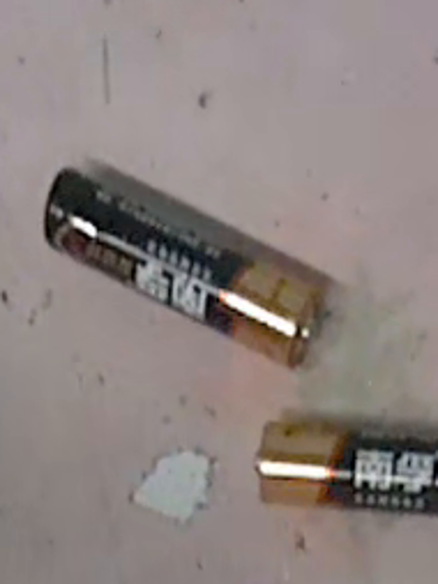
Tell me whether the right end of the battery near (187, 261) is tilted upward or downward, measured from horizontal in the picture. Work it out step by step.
Ends: right (320, 326); left (48, 193)
Result: downward
